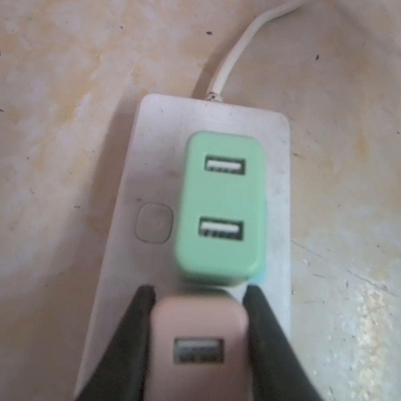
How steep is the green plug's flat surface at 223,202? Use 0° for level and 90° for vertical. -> 2 deg.
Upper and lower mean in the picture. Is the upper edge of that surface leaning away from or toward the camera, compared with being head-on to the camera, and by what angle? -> 14 deg away.
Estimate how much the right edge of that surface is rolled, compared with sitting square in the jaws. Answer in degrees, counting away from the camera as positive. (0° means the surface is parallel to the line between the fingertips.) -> 3
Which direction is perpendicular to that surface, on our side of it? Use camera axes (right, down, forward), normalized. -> [0.06, -0.24, -0.97]
